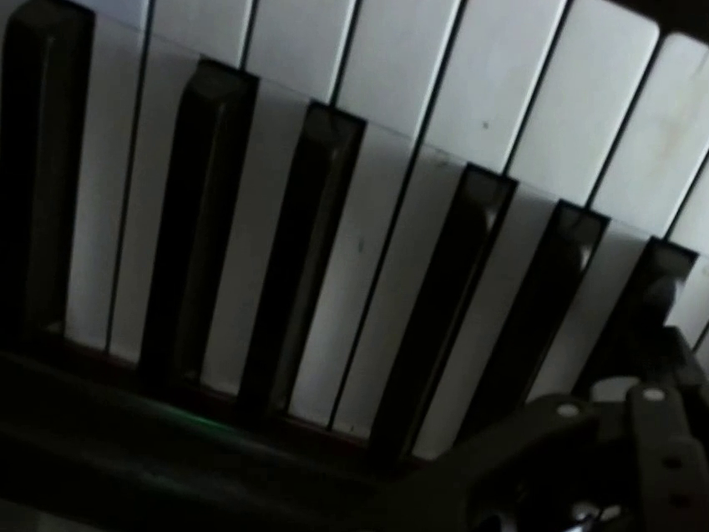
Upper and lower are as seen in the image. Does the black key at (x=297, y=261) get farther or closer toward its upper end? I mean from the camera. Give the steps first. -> Ends: upper (x=334, y=109); lower (x=259, y=414)
Axis, lower to upper (right, down, forward): (0.25, -0.85, -0.46)
Result: Closer
